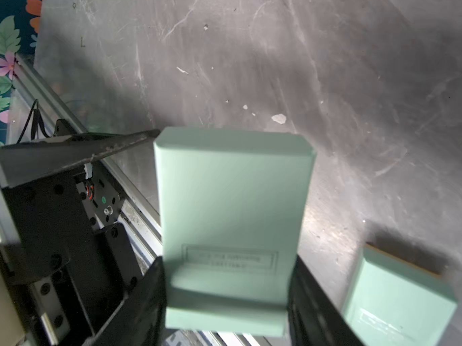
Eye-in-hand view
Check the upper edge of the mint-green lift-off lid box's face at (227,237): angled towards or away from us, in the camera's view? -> towards
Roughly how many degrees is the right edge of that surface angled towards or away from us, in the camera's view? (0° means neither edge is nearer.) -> 3° towards
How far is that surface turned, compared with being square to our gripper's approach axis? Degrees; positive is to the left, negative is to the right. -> 4
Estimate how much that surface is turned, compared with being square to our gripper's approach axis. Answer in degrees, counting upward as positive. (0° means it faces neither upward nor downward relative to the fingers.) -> 8
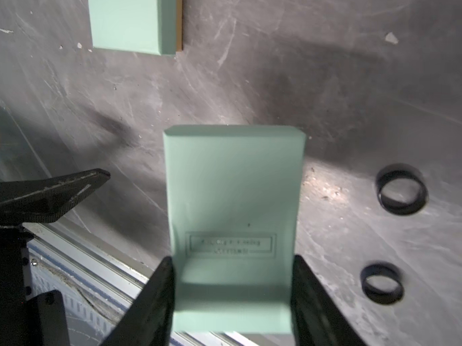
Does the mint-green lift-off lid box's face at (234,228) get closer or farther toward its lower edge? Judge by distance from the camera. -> farther
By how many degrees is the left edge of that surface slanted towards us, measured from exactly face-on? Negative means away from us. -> 1
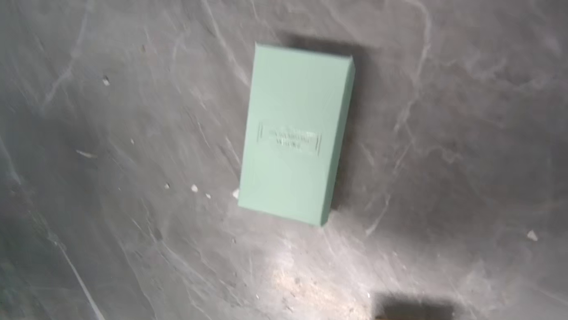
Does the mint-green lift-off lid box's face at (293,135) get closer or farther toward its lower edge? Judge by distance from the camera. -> closer
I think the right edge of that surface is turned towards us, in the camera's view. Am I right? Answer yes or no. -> yes
